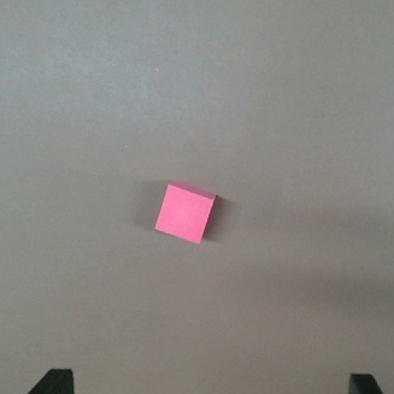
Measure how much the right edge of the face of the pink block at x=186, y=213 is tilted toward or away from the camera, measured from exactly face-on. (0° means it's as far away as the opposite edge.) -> toward by 7°
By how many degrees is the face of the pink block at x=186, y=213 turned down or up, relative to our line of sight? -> down by 9°
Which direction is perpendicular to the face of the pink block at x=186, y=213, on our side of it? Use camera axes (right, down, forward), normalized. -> [-0.10, 0.13, -0.99]
